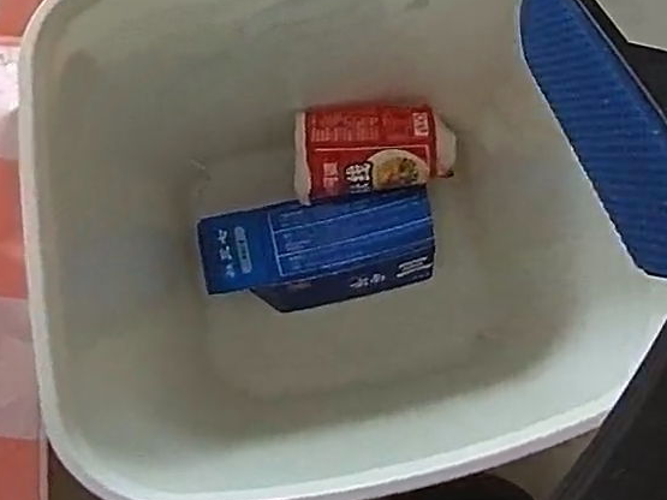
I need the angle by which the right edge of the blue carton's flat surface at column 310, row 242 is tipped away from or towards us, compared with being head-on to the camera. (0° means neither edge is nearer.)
4° towards
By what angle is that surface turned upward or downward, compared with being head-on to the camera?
8° up
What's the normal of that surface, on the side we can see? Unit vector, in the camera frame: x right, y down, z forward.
[-0.04, -0.12, -0.99]
